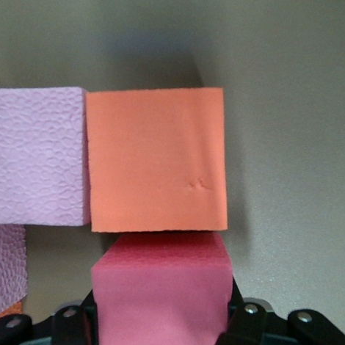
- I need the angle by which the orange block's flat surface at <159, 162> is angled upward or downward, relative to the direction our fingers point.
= 6 degrees up
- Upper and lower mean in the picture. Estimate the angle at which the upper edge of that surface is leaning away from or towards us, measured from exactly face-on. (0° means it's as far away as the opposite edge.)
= 3 degrees away
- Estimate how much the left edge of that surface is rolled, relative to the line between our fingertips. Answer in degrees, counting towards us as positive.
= -2
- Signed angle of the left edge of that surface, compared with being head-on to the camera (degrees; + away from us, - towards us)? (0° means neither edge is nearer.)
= 7
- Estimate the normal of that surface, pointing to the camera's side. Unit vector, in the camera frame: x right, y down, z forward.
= x=-0.08, y=-0.01, z=-1.00
